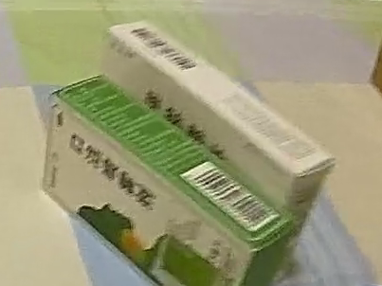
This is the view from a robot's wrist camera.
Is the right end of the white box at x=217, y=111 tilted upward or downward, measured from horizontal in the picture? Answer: Down
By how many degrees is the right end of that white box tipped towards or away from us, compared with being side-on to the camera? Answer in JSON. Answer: {"direction": "towards", "degrees": 32}
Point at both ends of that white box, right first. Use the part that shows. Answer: x=320, y=198 and x=109, y=29
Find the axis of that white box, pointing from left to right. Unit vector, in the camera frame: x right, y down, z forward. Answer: [0.66, 0.56, -0.51]
